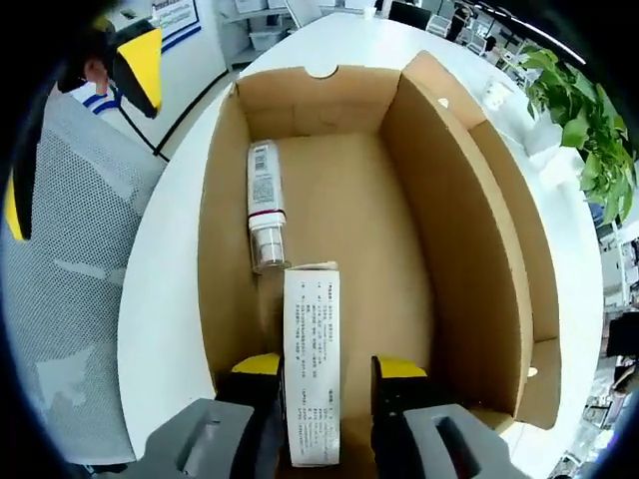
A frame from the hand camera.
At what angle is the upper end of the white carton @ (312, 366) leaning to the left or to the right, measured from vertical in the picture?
To the left by 2°
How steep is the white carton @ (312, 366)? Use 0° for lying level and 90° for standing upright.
0°
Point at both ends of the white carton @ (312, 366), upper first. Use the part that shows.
(311, 262) and (316, 466)
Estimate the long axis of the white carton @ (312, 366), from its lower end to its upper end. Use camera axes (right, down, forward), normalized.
[0.00, -0.94, 0.34]
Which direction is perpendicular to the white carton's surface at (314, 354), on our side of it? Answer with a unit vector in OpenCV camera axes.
[0.04, -0.34, -0.94]
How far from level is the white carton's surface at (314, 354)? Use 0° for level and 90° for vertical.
2°
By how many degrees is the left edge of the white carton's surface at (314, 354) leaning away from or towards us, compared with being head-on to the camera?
Towards us by 1°
